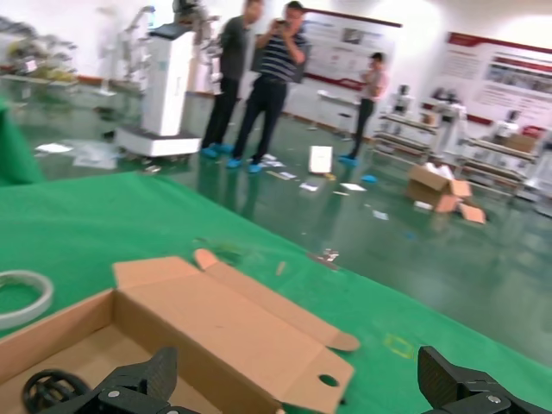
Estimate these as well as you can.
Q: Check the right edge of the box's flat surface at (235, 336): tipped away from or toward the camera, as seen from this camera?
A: away
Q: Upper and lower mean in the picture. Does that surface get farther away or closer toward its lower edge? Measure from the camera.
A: closer
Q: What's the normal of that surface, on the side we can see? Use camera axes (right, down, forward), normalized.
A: x=0.37, y=-0.92, z=-0.10
